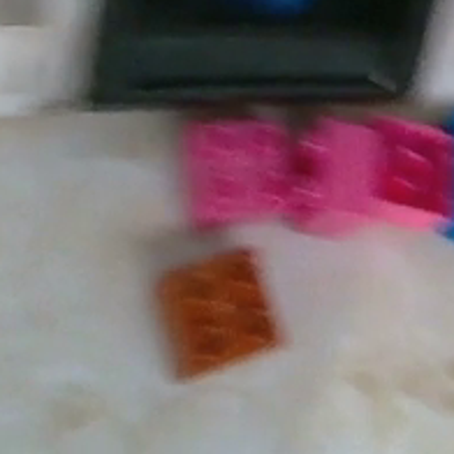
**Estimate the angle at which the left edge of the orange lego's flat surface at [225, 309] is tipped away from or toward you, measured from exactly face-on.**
17 degrees toward

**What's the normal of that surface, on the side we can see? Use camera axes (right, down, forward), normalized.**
x=0.30, y=-0.17, z=-0.94

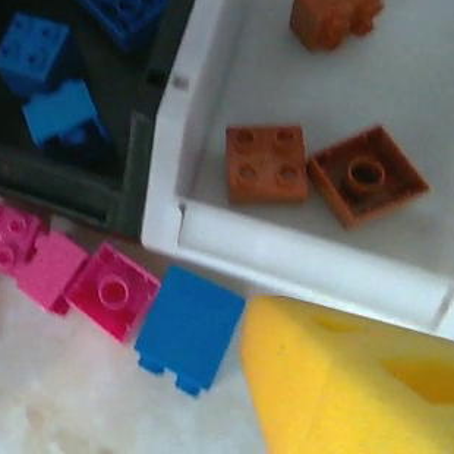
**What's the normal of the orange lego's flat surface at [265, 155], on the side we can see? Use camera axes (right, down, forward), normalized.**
x=-0.01, y=-0.20, z=-0.98

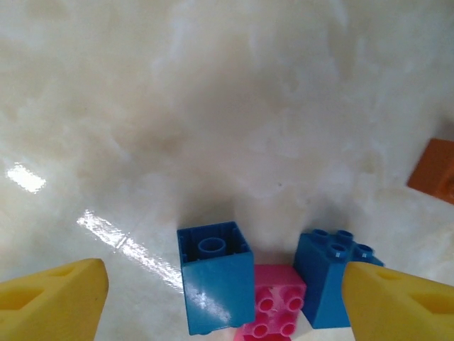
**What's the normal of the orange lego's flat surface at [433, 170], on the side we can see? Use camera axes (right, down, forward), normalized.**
x=-0.91, y=-0.31, z=-0.28

